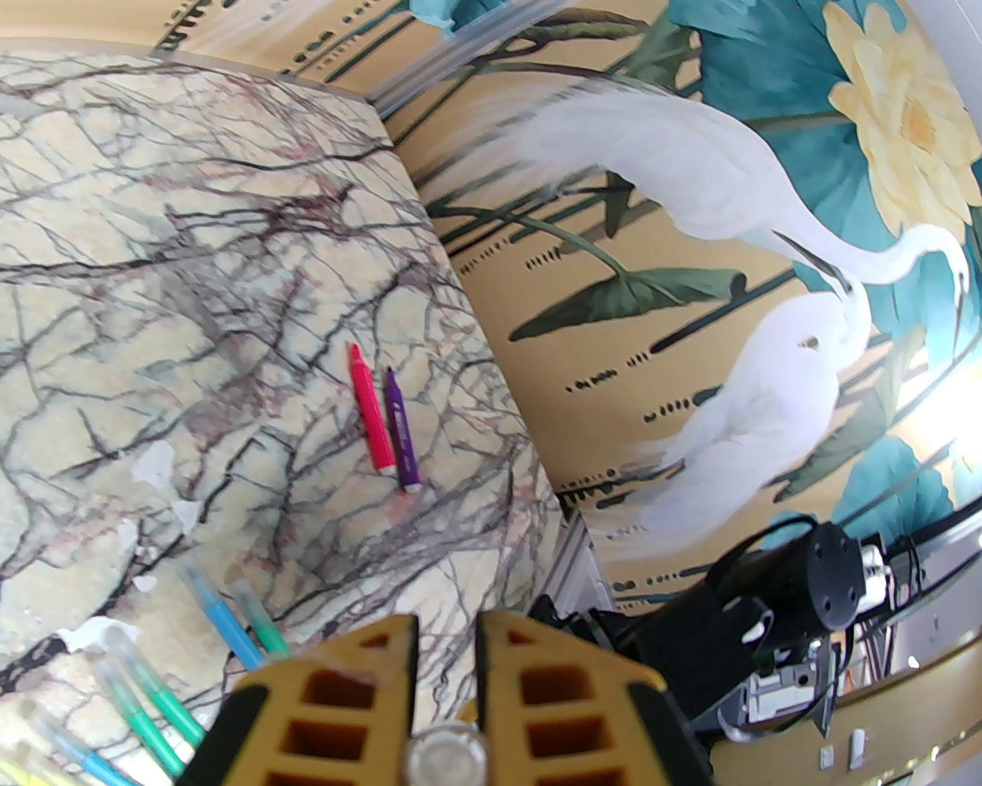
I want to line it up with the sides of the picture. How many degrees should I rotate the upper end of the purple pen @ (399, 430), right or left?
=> turn it right by 12°
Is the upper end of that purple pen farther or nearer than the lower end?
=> farther
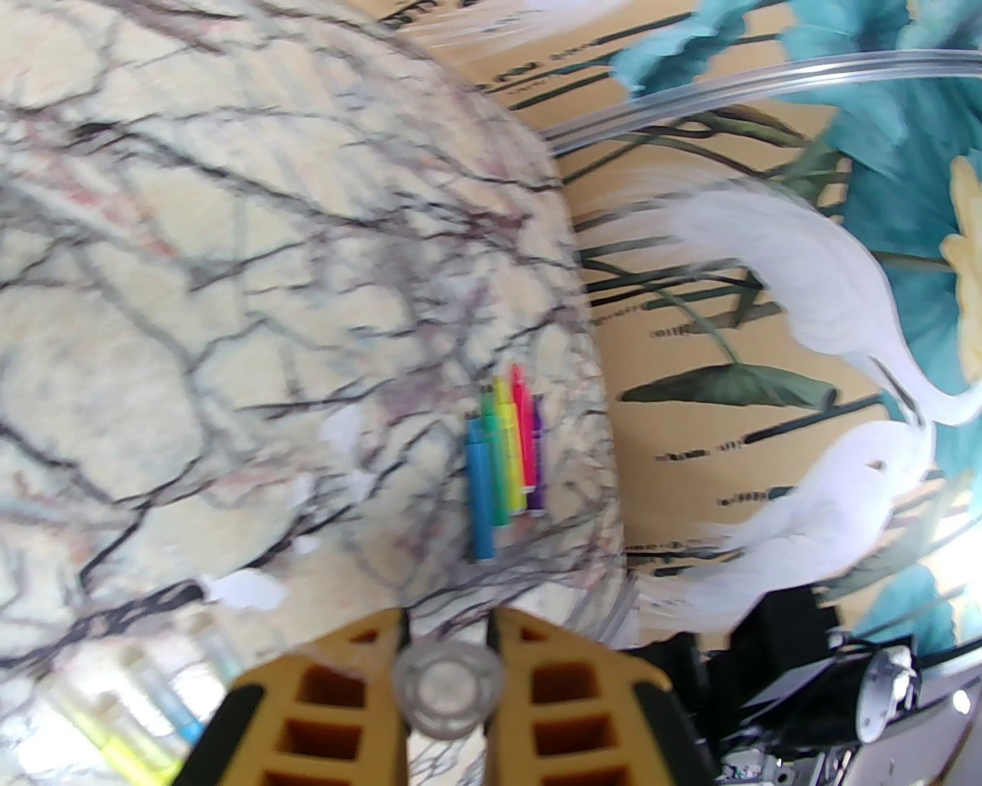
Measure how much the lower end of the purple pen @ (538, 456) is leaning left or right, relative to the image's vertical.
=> right by 1°
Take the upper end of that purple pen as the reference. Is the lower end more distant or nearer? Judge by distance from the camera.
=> nearer
